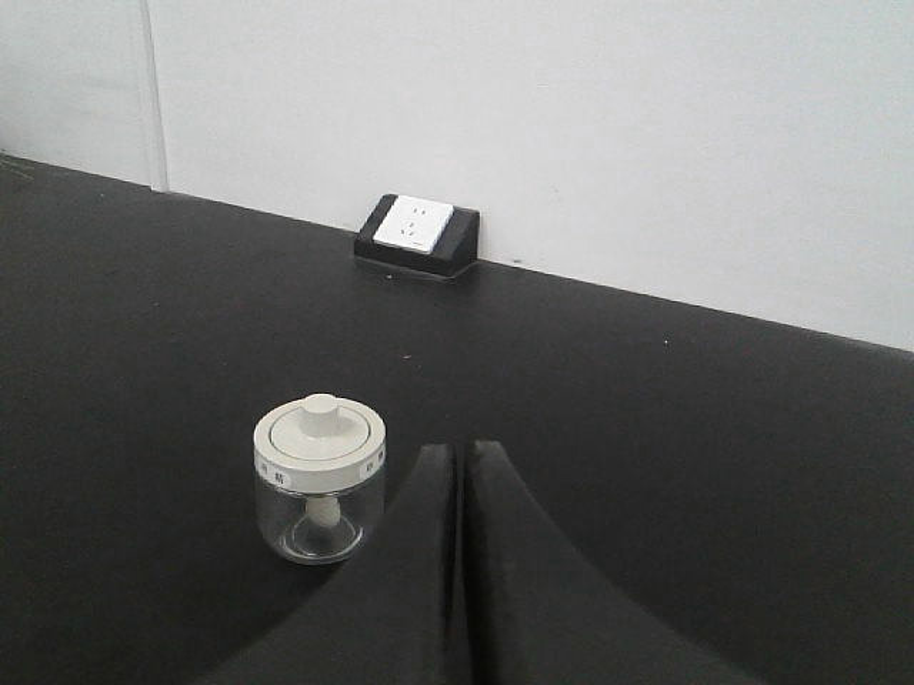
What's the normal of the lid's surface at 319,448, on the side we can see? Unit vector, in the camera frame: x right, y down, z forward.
x=0.08, y=-0.87, z=-0.49

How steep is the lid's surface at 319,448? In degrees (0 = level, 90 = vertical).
2°

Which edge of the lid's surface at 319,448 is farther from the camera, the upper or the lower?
Upper

